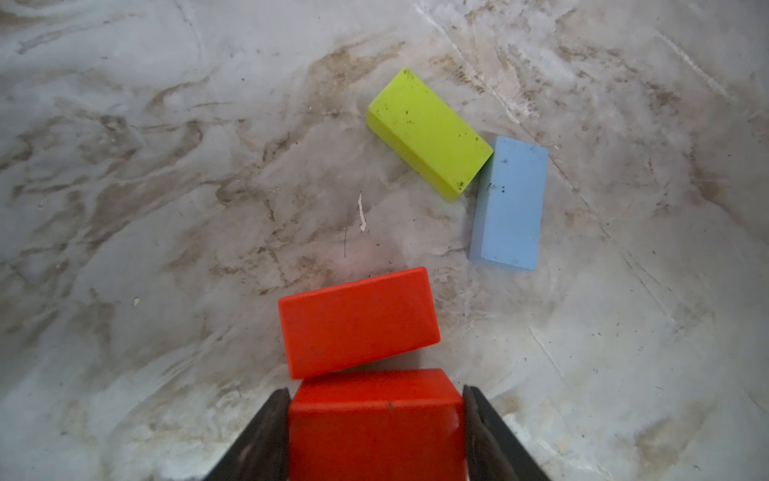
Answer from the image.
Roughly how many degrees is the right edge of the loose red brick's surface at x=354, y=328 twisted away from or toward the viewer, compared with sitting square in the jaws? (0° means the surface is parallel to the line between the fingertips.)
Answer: Away by 5°
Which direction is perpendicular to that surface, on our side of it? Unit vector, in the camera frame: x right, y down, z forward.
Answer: (0.12, -0.13, -0.98)
